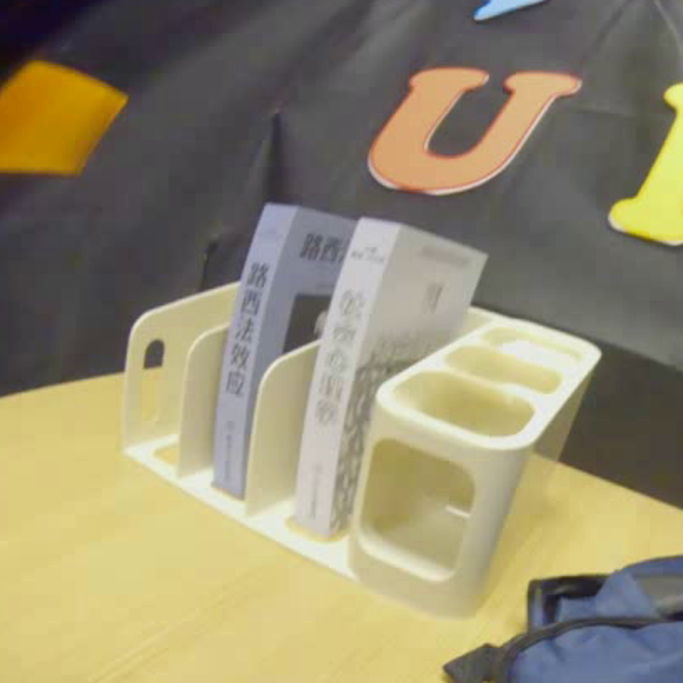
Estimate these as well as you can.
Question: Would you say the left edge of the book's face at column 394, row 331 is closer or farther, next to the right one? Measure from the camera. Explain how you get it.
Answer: Normal (right, down, forward): [0.83, 0.23, -0.50]
Result: closer

